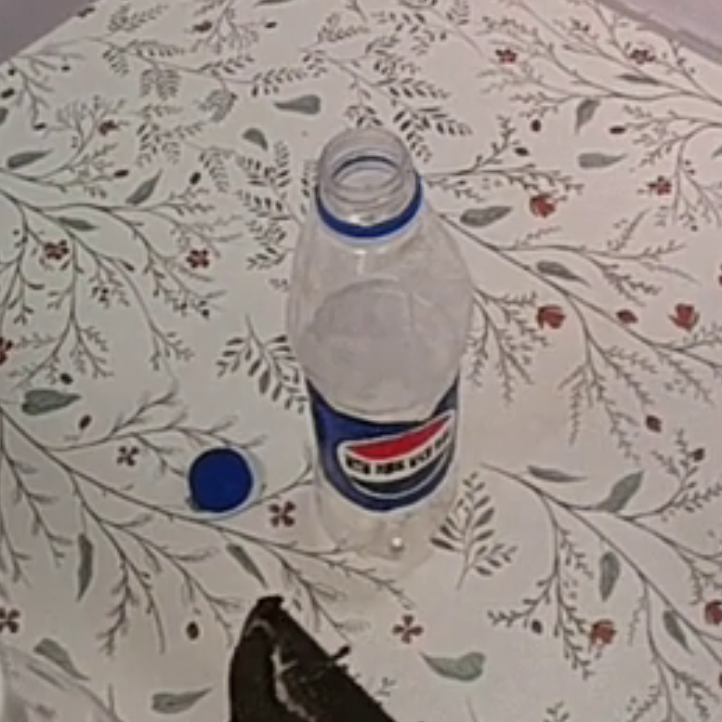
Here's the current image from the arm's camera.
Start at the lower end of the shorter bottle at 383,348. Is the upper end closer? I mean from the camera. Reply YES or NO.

YES

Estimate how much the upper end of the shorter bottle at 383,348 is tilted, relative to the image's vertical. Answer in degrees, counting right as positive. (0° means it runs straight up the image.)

-2

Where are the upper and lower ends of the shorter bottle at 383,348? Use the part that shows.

367,128 and 385,568

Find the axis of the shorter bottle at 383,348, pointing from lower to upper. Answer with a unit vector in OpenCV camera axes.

[-0.05, -0.64, -0.76]

